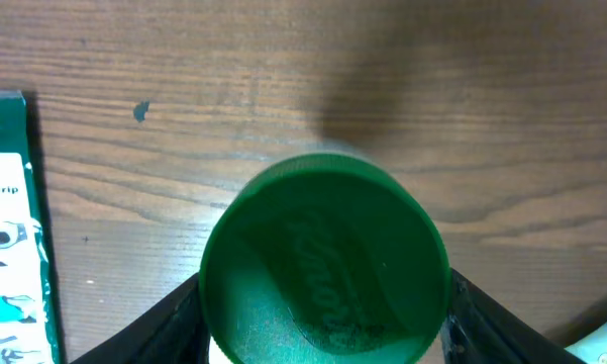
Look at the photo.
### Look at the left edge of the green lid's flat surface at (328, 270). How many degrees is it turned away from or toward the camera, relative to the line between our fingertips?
Away from the camera by 1°.

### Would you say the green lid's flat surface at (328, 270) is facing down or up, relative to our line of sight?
Down.

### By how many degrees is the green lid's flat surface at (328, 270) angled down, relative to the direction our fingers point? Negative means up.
-16

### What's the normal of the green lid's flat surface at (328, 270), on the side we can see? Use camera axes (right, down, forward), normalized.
x=-0.07, y=0.15, z=-0.99

